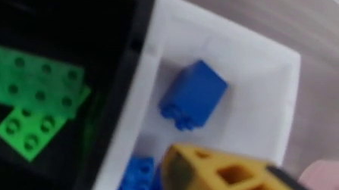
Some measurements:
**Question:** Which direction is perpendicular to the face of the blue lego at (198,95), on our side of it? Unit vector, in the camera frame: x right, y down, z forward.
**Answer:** x=0.38, y=-0.10, z=-0.92

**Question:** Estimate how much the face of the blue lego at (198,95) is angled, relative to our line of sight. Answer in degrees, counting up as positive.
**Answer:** 6

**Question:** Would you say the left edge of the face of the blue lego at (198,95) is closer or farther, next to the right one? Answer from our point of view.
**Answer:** Closer

